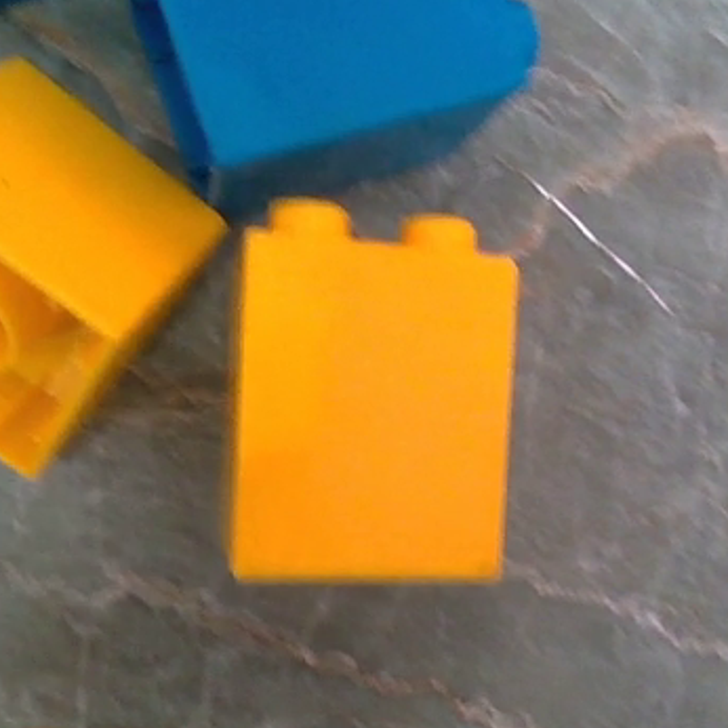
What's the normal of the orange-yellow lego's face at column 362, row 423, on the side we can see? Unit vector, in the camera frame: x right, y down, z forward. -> x=0.23, y=-0.07, z=-0.97
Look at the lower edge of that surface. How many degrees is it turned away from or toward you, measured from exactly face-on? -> 0°.
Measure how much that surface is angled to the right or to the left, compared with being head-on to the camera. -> 13° right.
